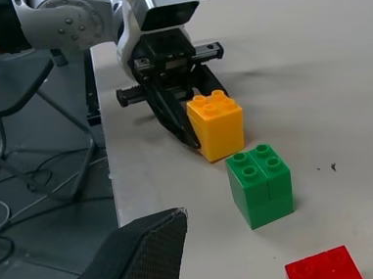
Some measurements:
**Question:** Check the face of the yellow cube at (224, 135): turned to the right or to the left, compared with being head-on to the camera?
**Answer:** Right

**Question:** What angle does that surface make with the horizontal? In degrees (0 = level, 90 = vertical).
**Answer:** 88 deg

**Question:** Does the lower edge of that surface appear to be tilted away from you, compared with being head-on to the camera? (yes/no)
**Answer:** Yes

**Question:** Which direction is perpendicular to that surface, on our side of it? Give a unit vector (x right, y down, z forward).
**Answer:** x=0.32, y=0.51, z=-0.80

